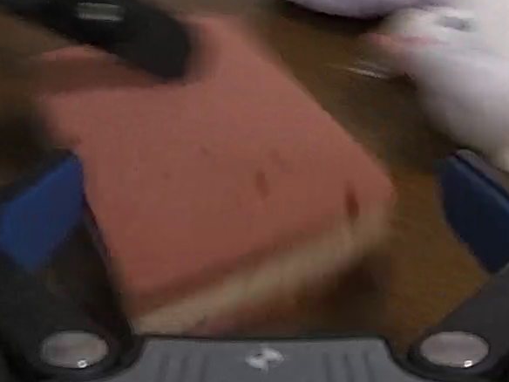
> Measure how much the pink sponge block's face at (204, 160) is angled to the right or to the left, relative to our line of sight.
left by 4 degrees
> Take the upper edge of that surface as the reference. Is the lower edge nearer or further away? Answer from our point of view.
nearer
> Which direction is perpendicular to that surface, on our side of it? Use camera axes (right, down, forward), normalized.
(0.00, -0.63, -0.78)
